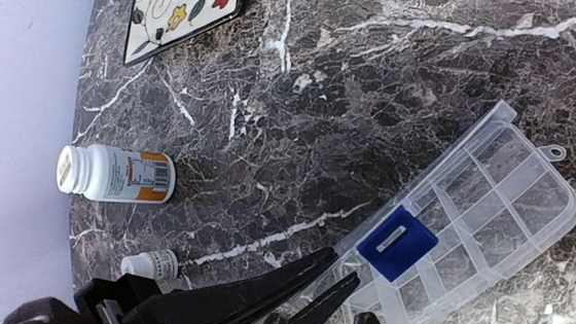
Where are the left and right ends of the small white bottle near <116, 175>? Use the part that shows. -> <57, 168> and <175, 181>
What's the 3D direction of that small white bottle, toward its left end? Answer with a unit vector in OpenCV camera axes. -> x=-0.67, y=-0.10, z=-0.73
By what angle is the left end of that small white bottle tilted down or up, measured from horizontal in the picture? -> up by 6°
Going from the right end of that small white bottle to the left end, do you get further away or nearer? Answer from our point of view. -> nearer
